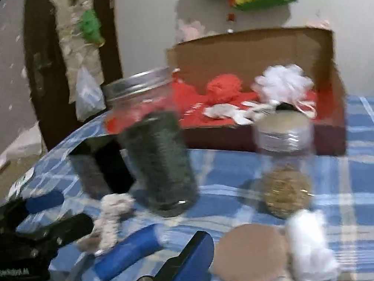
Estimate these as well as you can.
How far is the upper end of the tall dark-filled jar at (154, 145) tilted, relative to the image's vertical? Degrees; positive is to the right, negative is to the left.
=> -16
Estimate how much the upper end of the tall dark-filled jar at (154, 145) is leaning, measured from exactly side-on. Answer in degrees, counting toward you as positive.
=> 22
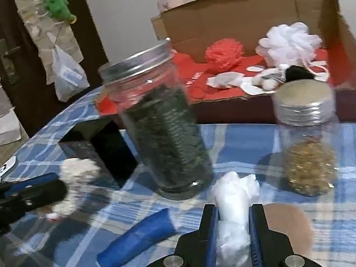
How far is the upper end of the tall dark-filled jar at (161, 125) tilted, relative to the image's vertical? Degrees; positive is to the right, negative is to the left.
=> -26
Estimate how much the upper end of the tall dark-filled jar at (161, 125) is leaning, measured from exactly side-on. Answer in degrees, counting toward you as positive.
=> 25
